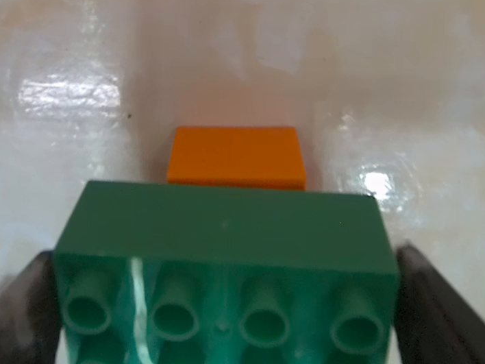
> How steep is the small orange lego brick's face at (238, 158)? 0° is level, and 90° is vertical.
85 degrees
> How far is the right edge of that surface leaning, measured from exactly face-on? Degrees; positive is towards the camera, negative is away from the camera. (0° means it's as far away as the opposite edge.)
-4
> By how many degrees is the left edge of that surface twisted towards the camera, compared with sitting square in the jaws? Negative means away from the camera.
1
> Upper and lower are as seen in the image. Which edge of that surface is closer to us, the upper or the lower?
Lower
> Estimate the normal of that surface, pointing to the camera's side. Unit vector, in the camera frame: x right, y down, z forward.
x=0.05, y=-0.75, z=-0.66
